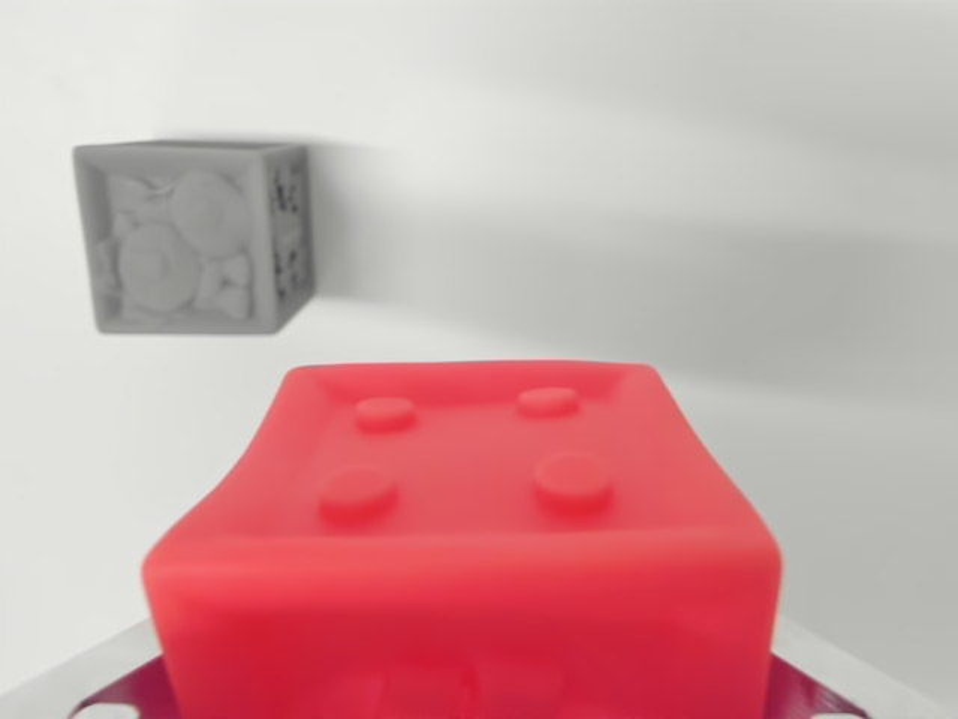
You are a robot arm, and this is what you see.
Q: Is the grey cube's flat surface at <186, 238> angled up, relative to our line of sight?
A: No
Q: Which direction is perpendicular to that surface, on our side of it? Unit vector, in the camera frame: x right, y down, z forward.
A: (-0.03, 0.29, -0.96)
